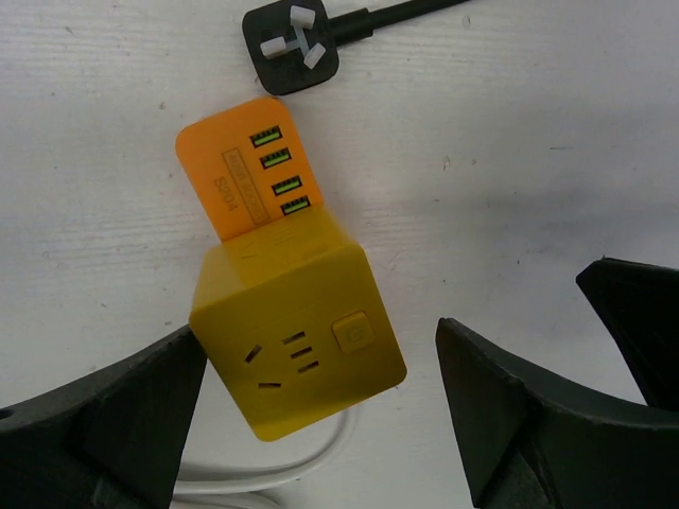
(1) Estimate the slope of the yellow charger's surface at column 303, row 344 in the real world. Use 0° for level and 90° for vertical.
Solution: 2 deg.
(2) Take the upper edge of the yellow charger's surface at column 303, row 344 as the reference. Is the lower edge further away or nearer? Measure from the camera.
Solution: Further away.
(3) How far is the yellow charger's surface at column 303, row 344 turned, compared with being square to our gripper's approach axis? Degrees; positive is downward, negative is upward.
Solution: -29
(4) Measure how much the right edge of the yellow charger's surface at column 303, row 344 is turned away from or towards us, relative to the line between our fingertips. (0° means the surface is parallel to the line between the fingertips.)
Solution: 9 deg away.
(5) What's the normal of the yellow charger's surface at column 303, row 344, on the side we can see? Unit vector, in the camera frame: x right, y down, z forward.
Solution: (0.15, 0.32, -0.93)
